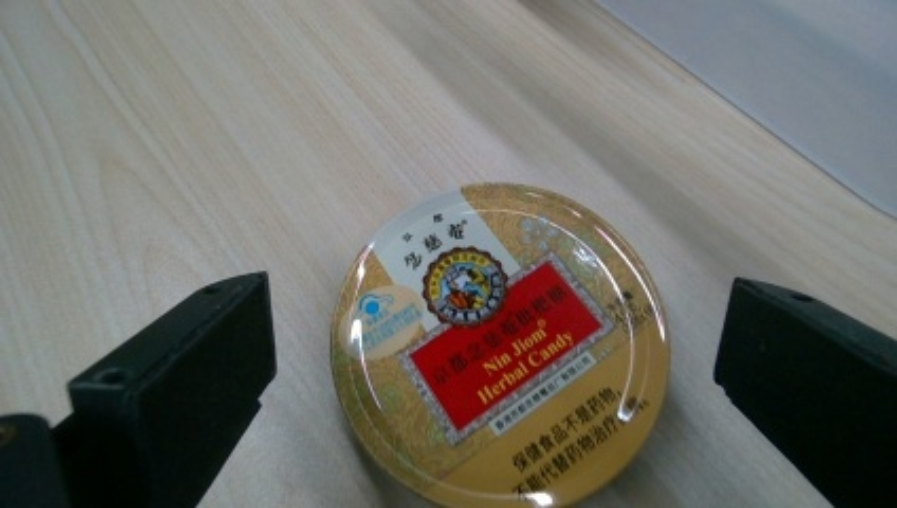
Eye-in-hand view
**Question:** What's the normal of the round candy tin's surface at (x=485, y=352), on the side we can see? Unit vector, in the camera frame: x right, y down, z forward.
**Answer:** (-0.06, -0.38, -0.92)

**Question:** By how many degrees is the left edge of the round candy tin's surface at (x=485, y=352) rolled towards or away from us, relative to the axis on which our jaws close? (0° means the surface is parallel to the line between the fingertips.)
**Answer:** 4 degrees away.

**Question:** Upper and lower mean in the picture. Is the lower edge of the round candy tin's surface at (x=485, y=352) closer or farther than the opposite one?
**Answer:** Closer.

